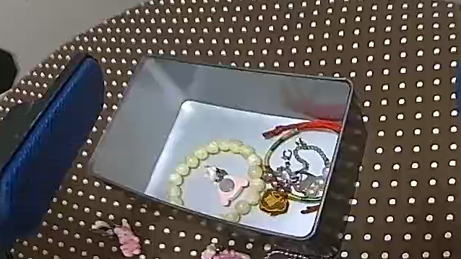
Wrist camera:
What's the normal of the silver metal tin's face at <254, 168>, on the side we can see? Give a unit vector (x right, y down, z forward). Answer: (-0.35, -0.41, -0.84)
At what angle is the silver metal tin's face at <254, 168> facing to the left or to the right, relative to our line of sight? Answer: 19 degrees to the left
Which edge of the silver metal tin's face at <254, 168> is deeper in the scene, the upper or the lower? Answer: the upper edge
